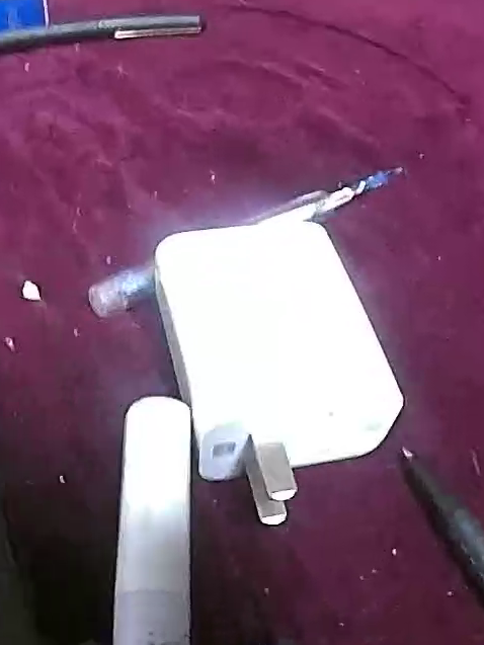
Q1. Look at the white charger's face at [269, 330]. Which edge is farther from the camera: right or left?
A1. the right edge

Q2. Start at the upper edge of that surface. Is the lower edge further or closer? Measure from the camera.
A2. closer

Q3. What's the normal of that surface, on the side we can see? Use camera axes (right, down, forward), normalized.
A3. (0.11, -0.62, -0.77)

